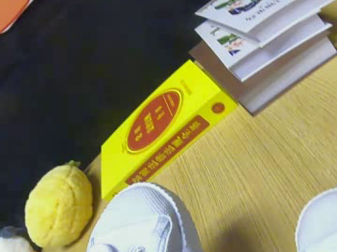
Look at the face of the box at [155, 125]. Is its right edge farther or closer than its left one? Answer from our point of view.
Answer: Closer
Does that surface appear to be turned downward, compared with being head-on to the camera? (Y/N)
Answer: N
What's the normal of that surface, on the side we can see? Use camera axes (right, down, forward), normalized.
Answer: x=-0.72, y=-0.55, z=-0.43
